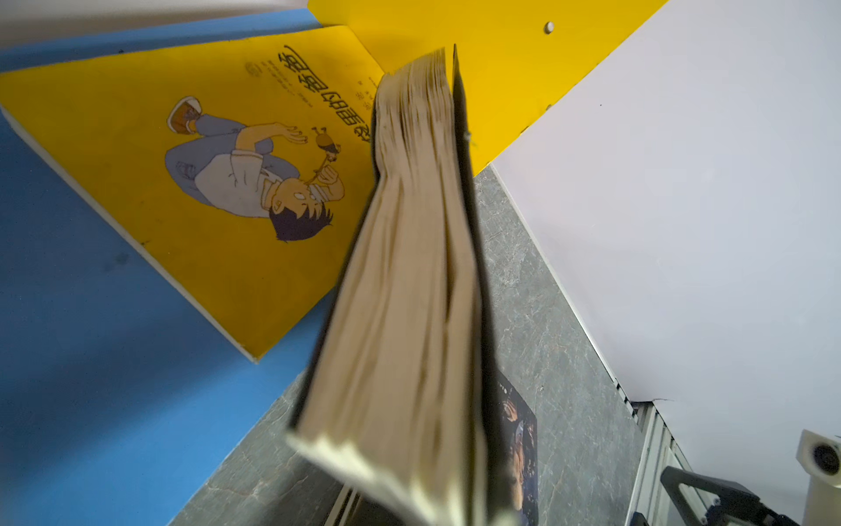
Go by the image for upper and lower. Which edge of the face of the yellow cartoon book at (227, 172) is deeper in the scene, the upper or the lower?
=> the upper edge
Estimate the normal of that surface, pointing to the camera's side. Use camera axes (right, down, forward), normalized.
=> (0.53, -0.31, -0.79)
